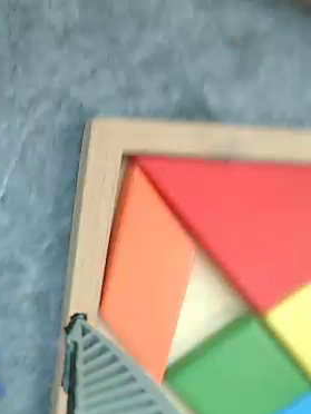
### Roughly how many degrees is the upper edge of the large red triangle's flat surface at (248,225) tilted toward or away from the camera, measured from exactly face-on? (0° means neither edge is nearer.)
14° toward the camera.

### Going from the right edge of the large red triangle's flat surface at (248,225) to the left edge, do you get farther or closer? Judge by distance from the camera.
Closer.

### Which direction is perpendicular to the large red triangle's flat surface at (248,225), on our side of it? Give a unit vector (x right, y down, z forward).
x=0.34, y=0.17, z=-0.93

